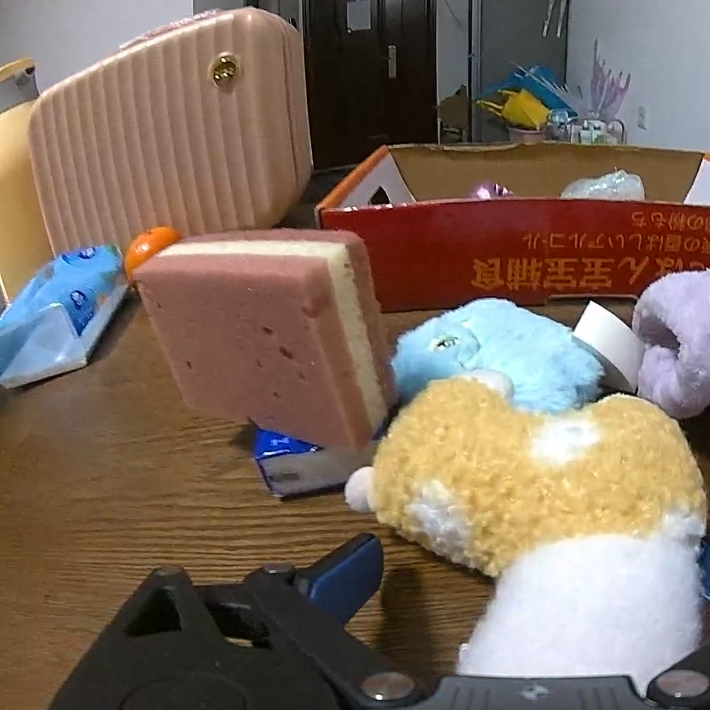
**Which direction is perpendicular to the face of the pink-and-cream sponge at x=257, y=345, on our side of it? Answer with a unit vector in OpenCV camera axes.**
(-0.50, 0.56, -0.66)

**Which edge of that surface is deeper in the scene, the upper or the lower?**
Lower.

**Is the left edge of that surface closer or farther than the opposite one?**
Farther.

